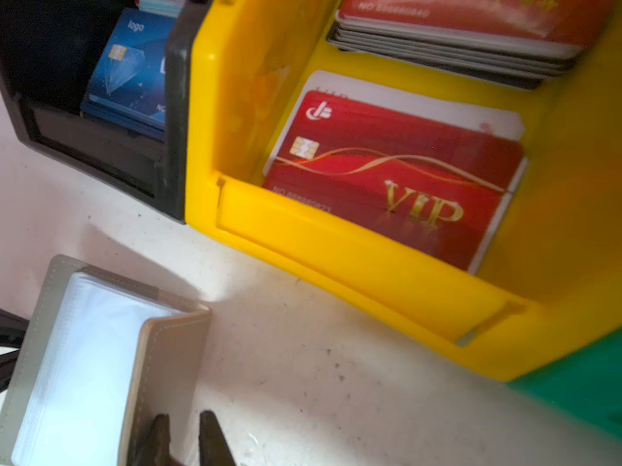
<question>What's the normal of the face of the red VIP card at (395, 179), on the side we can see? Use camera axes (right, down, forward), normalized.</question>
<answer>x=0.07, y=-0.26, z=-0.96</answer>
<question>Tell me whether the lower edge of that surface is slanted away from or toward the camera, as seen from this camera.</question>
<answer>Toward</answer>
